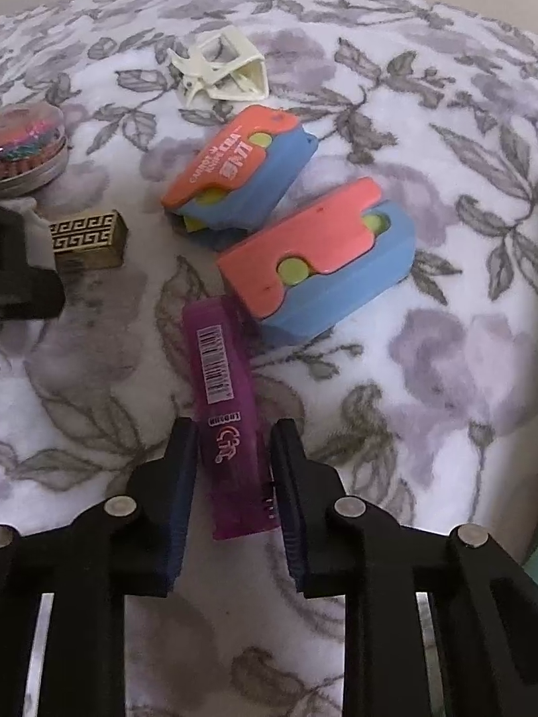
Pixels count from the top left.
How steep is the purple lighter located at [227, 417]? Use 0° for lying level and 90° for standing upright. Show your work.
Ends: upper [205, 298]; lower [249, 535]
Axis, lower to upper (right, down, forward): x=-0.21, y=-0.92, z=0.34
Up: x=-0.06, y=-0.33, z=-0.94
Result: 0°
